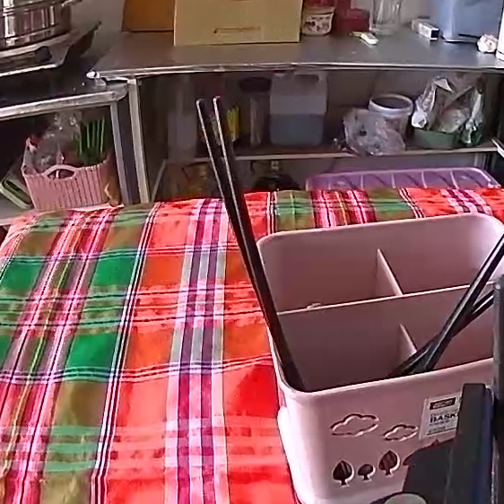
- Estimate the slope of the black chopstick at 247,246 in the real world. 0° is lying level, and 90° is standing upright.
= 73 deg
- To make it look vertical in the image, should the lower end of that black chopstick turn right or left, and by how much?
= turn it 17 deg left
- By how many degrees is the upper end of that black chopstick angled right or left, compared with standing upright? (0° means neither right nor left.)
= 12 deg left
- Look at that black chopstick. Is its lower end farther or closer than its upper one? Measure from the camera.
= farther
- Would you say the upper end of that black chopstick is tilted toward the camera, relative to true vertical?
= no
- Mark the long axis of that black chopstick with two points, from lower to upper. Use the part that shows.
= 299,391 and 207,97
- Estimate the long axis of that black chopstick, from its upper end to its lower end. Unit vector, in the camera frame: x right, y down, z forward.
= (0.29, 0.88, 0.37)
